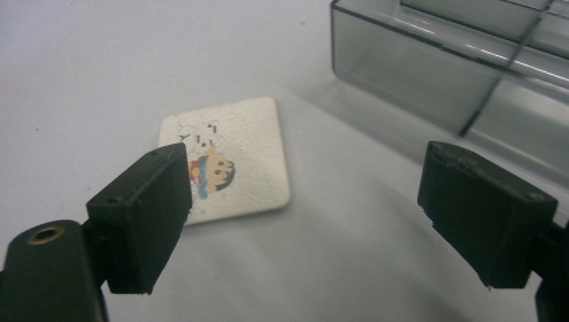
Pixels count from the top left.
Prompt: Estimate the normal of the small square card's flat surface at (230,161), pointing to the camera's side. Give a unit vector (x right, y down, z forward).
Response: (-0.12, -0.46, -0.88)

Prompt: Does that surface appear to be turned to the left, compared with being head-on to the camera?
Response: Yes

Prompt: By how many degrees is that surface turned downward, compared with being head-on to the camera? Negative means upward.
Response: -28

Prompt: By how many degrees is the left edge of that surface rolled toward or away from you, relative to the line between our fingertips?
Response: 7° away from me

